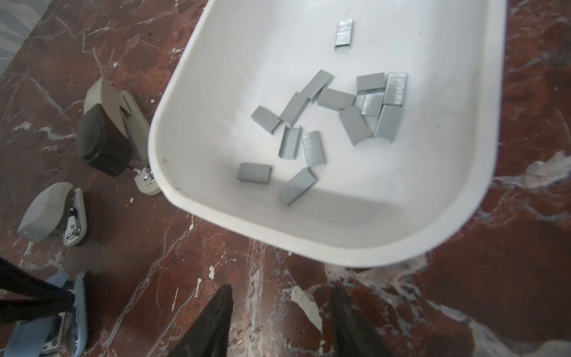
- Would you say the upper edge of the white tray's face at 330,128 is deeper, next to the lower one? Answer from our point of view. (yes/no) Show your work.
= Normal (right, down, forward): [-0.27, -0.31, -0.91]
Result: yes
